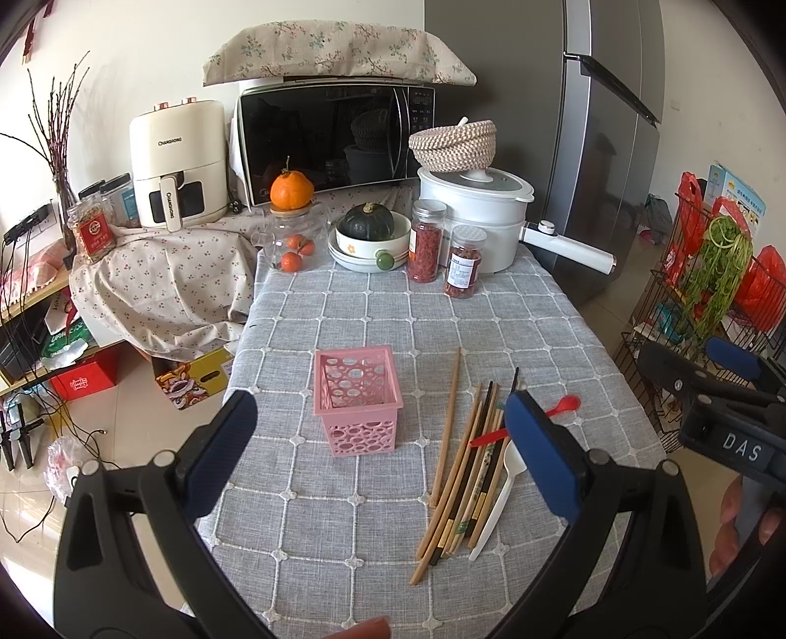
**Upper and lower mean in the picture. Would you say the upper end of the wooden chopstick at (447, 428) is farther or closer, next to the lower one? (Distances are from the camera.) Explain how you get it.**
Ends: upper (459, 347); lower (432, 508)
Axis, lower to upper (right, down, forward): [0.24, -0.61, 0.75]
Result: farther

